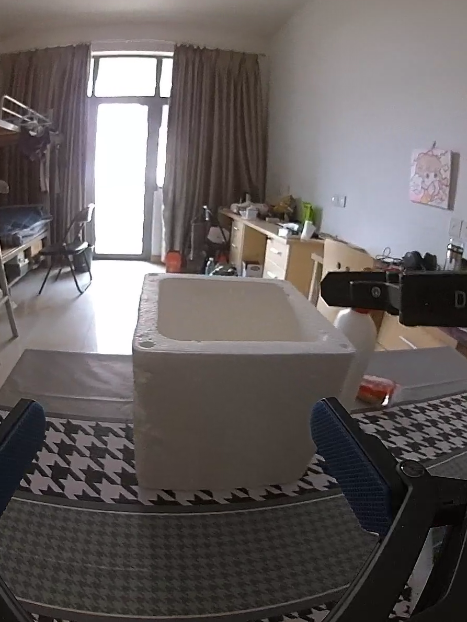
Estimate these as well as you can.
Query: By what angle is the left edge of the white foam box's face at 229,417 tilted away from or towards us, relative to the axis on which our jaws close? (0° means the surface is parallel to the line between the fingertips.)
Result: 2 deg towards
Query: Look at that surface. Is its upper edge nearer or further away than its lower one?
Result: nearer
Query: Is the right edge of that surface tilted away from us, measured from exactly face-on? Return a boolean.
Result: true
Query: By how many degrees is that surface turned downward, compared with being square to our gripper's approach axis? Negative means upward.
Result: 8
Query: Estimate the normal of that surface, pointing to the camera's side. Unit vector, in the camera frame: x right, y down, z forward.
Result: [0.20, 0.41, -0.89]
